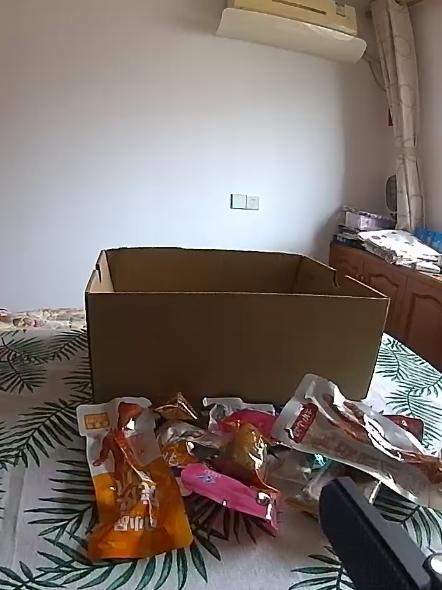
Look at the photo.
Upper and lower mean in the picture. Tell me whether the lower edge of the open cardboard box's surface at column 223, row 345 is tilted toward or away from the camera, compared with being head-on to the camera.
Away
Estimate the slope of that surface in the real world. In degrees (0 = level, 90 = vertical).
87 degrees
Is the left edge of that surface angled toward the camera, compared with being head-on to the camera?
Yes
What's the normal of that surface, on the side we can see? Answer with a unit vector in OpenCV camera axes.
[0.22, 0.32, -0.92]
